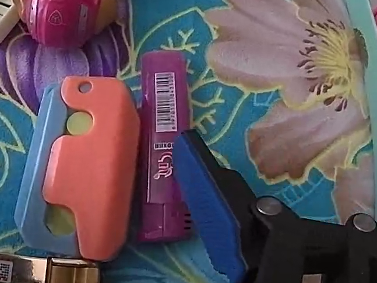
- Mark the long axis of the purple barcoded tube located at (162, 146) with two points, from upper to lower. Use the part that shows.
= (163, 50) and (155, 242)
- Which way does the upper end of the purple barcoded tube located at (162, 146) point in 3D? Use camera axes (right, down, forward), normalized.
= [-0.01, -0.94, 0.34]
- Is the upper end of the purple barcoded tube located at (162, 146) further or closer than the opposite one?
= Further.
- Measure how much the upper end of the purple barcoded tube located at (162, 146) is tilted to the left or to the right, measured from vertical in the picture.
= 3° right.
